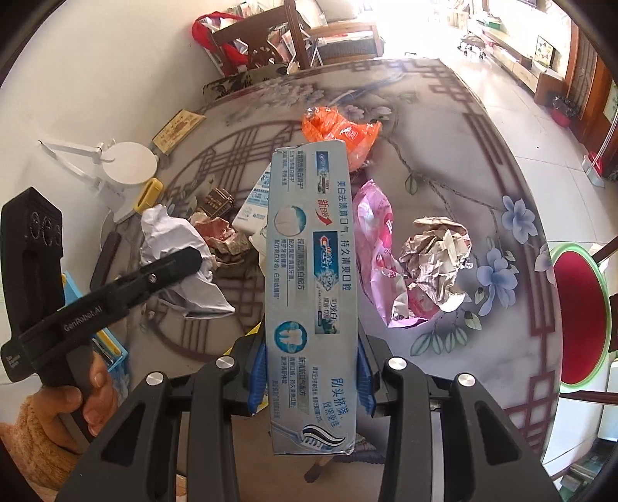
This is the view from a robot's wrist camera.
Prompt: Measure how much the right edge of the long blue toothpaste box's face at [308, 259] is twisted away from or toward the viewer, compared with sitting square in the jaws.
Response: 3 degrees toward

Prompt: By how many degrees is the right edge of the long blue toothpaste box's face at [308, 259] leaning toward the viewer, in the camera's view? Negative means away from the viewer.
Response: 3

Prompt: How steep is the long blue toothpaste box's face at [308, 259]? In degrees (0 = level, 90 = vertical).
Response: 20 degrees

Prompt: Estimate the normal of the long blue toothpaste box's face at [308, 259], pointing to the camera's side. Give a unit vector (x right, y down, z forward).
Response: [-0.04, -0.20, -0.98]

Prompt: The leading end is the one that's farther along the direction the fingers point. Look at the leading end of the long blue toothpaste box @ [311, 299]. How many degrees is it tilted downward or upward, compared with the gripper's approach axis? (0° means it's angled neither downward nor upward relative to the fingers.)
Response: 67 degrees up

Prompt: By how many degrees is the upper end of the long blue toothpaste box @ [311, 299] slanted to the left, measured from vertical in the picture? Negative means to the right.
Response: 1

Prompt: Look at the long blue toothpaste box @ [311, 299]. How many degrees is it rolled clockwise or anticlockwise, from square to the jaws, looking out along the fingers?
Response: 1 degree anticlockwise

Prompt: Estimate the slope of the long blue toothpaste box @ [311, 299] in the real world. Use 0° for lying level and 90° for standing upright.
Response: 14 degrees

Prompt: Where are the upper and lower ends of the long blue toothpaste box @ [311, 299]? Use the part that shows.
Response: [309, 140] and [313, 455]

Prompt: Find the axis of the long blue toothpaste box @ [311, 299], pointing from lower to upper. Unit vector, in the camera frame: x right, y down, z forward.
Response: [-0.01, -0.98, 0.18]

